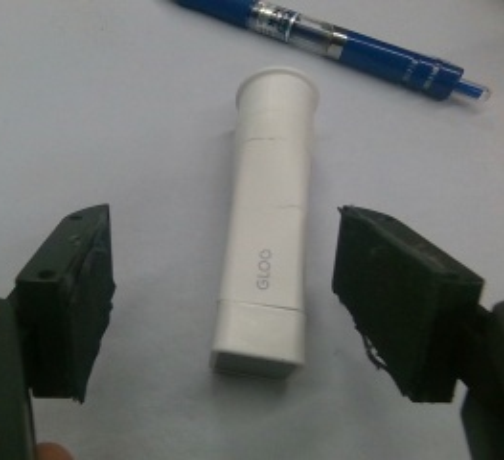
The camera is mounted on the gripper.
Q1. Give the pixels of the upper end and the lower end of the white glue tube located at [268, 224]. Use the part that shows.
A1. [284, 68] and [253, 376]

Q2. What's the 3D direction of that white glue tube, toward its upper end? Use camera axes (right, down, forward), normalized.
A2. [0.10, -0.84, 0.53]

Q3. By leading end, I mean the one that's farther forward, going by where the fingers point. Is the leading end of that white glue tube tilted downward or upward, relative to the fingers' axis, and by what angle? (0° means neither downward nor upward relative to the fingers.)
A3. 42 degrees upward.

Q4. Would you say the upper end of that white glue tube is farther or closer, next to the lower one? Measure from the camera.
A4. Farther.

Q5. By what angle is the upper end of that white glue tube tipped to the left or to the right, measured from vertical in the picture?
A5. 6 degrees to the right.

